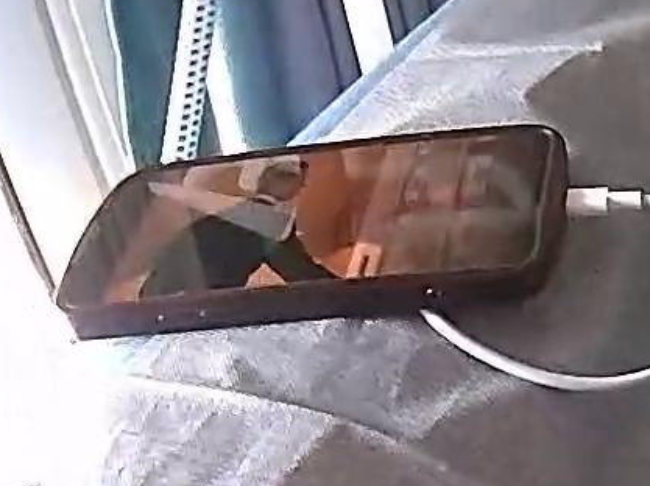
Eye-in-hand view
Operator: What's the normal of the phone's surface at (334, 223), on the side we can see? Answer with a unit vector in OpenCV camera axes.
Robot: [-0.25, -0.78, -0.57]
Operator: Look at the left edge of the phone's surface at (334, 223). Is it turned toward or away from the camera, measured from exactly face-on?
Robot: Away.
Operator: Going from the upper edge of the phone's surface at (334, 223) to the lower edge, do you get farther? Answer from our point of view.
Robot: No.
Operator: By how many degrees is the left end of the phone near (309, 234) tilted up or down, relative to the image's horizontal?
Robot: Down by 8 deg.
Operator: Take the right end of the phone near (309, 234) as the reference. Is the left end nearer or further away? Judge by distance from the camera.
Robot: Further away.
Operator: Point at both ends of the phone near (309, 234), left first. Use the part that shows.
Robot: (53, 275) and (571, 203)
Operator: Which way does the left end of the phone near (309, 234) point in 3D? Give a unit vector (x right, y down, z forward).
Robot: [-0.96, 0.11, 0.28]
